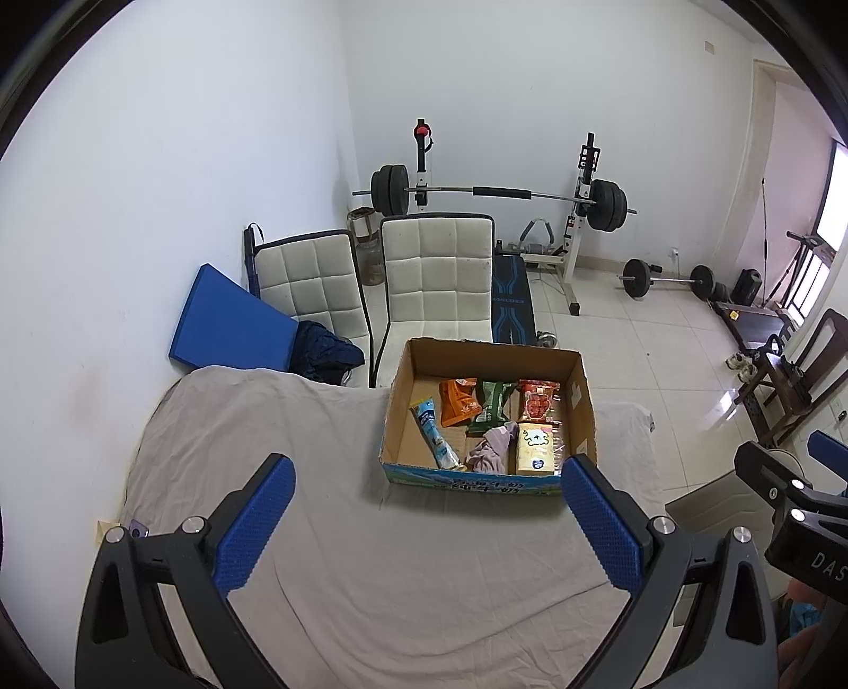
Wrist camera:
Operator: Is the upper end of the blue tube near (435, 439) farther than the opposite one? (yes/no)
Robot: Yes.
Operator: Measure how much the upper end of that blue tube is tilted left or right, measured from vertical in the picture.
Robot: 27 deg left.
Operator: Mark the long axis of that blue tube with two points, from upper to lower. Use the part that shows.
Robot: (416, 403) and (453, 474)
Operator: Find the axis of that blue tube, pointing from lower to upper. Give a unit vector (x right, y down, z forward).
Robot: [-0.39, -0.65, 0.65]
